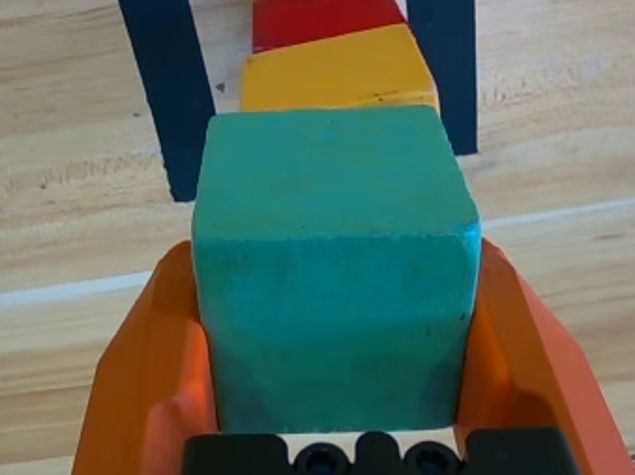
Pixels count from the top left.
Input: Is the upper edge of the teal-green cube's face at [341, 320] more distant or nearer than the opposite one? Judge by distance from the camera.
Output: nearer
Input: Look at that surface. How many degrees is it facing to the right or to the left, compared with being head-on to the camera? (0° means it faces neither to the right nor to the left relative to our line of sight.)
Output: 5° right
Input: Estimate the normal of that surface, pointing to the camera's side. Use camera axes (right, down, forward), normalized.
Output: [0.04, 0.54, -0.84]
